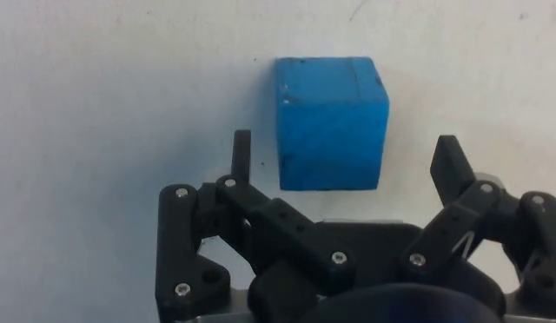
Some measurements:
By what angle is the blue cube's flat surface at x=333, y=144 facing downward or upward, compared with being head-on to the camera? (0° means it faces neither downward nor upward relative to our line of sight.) down by 31 degrees
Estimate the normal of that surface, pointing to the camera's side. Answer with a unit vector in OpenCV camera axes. x=-0.01, y=0.53, z=-0.85
